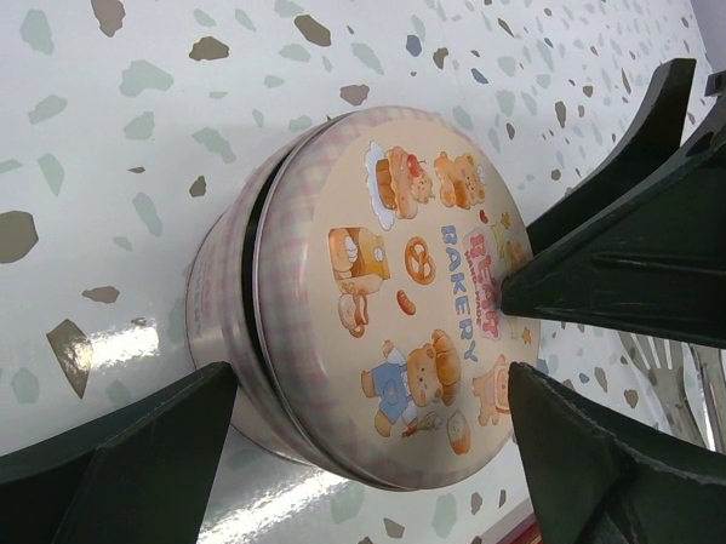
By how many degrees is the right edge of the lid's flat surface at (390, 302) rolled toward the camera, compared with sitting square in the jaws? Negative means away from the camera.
-40
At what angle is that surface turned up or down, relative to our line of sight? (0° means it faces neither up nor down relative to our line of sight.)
up by 10°
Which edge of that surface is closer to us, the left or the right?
left
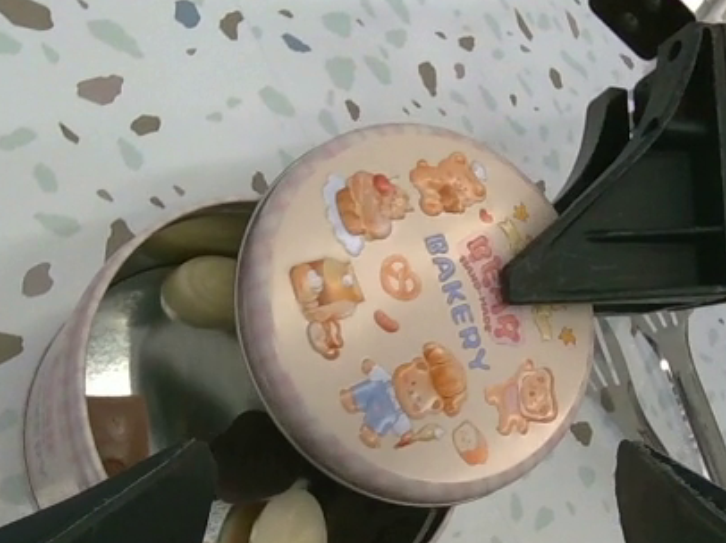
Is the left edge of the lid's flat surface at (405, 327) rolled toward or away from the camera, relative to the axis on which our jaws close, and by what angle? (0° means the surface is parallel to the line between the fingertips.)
toward by 26°
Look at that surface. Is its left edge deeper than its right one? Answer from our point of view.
no
